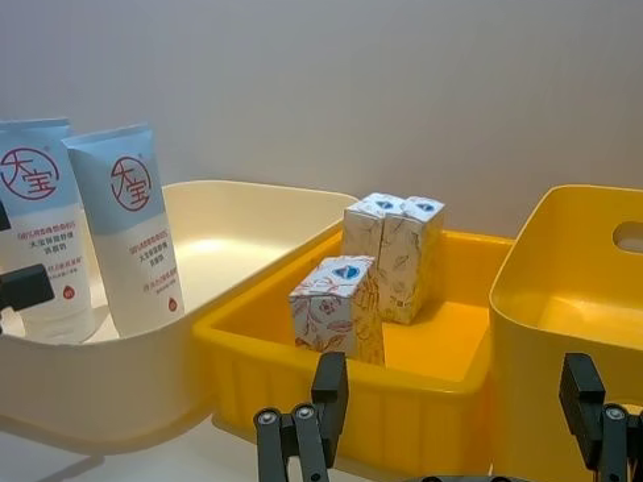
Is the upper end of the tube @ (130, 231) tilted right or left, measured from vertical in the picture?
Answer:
left
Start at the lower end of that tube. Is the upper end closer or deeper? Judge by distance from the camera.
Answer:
closer
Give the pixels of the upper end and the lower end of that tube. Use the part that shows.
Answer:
(104, 128) and (156, 328)
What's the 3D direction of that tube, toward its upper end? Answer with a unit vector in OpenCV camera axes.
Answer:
[-0.12, -0.96, -0.27]
